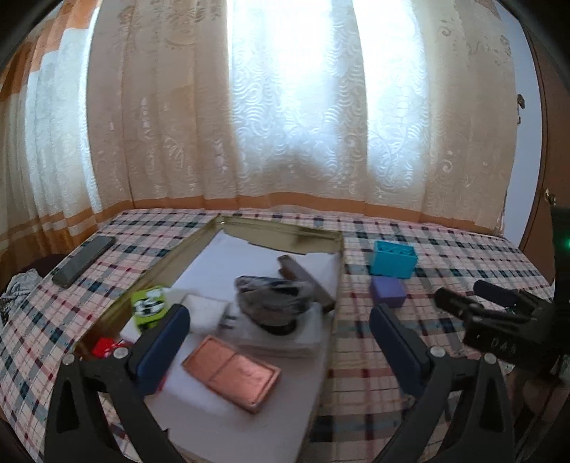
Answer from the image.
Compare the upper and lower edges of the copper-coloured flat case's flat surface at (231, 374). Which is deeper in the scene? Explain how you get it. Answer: Normal (right, down, forward): (0.01, -0.89, -0.45)
Result: upper
